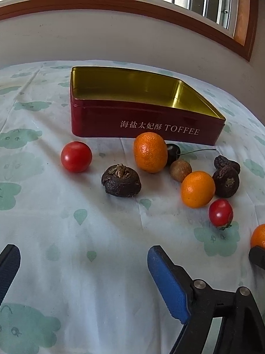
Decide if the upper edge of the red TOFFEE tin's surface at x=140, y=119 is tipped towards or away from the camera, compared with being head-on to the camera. Towards
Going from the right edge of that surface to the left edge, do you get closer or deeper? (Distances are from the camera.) Closer
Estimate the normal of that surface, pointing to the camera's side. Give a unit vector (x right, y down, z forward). (0.21, 0.74, -0.64)
